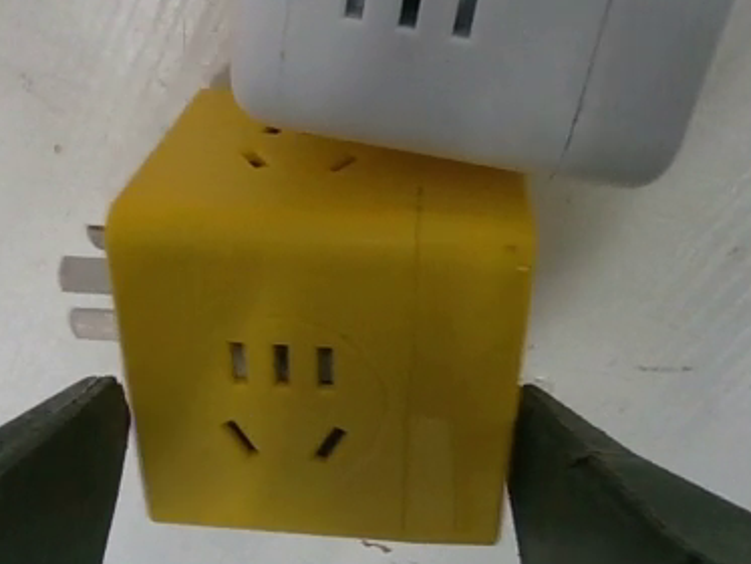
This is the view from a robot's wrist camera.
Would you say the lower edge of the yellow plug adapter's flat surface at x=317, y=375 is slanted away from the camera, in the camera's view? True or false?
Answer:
True
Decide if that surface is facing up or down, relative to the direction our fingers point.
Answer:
Up
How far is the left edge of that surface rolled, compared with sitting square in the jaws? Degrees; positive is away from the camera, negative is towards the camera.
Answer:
3
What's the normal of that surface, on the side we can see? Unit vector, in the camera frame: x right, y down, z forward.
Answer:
(-0.04, 0.49, -0.87)
